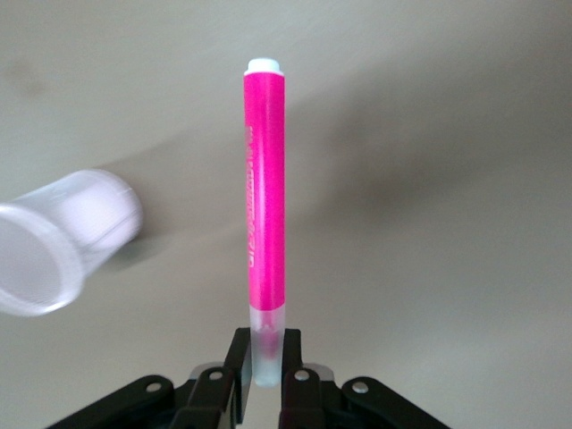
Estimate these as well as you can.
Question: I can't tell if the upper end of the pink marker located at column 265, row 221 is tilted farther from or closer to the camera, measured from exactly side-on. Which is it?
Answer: Closer.

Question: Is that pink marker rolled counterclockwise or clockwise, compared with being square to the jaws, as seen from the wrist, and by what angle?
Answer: 2° CW.

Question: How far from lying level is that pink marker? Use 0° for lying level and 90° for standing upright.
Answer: 12°.

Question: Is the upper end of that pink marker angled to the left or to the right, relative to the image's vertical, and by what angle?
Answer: 0°.

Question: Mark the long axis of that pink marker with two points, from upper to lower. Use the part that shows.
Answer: column 264, row 58 and column 266, row 386

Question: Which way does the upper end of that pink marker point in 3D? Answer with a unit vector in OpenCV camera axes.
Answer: (0.01, -0.97, -0.23)

